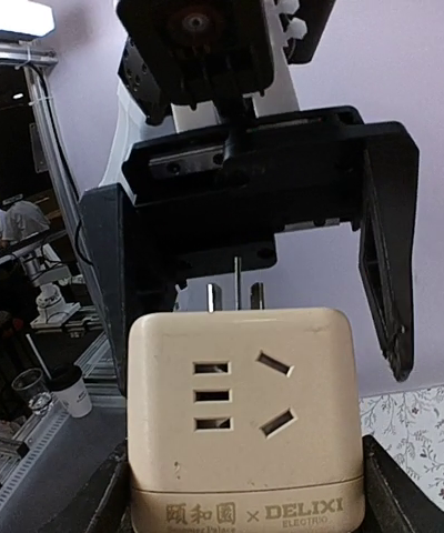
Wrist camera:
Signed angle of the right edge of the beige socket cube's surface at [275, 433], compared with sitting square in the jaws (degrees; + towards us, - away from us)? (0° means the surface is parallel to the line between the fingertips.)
-1

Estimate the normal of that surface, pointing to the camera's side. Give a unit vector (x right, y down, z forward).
x=-0.05, y=-0.40, z=-0.92

